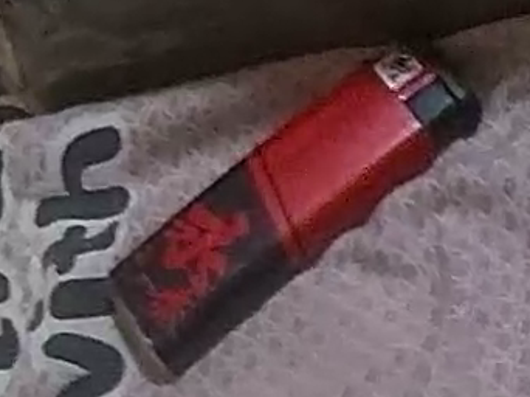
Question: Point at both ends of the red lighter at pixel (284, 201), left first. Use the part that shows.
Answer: (129, 349) and (452, 63)

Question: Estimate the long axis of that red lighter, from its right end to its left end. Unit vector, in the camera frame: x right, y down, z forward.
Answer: (-0.78, 0.62, -0.06)

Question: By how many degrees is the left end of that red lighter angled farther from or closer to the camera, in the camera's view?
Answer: Closer by 5 deg

